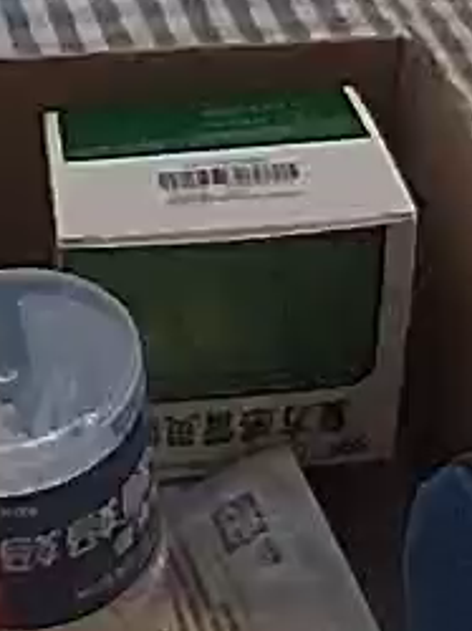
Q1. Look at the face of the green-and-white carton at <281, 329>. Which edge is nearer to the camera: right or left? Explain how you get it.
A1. Normal (right, down, forward): (0.18, 0.55, -0.82)
Result: Left.

